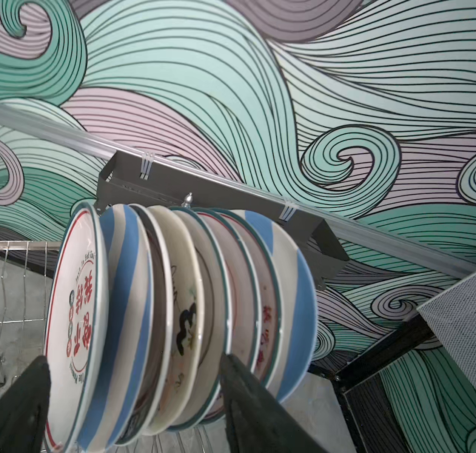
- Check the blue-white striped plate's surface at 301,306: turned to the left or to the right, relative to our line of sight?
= left
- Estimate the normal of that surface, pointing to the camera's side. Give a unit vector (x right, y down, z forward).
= (-0.50, -0.28, -0.82)
